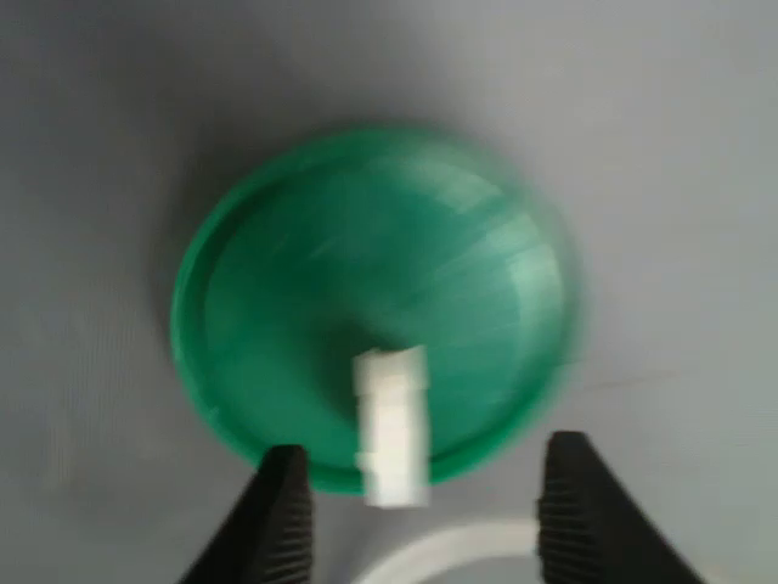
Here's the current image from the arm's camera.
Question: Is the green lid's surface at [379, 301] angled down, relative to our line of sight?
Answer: Yes

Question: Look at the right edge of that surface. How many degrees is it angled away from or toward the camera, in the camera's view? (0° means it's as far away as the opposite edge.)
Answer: 0°

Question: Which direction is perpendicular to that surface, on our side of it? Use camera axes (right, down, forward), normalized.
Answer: x=0.01, y=0.47, z=-0.88

